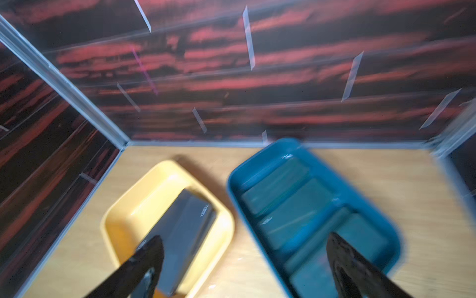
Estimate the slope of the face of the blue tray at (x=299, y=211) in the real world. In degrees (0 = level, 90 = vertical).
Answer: 1°
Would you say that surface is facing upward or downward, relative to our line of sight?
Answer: Up
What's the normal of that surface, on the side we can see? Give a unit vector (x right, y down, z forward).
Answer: (-0.24, -0.61, -0.75)
